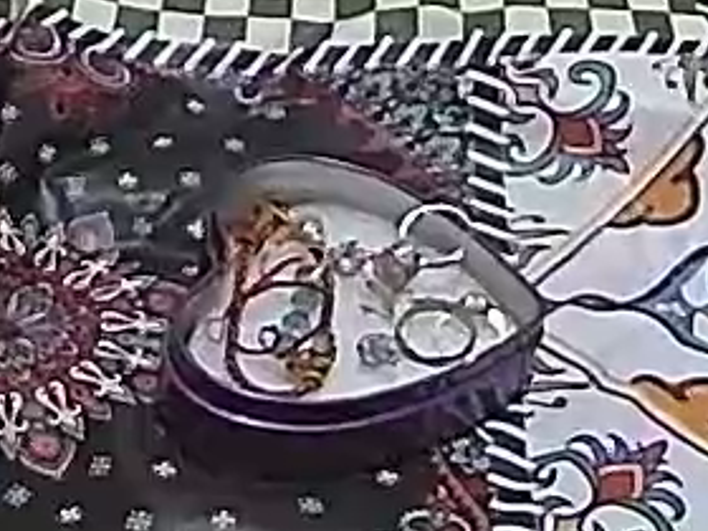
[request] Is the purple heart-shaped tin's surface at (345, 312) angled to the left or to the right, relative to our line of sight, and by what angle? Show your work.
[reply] Normal (right, down, forward): x=0.09, y=-0.69, z=-0.72
Result: Right by 7°
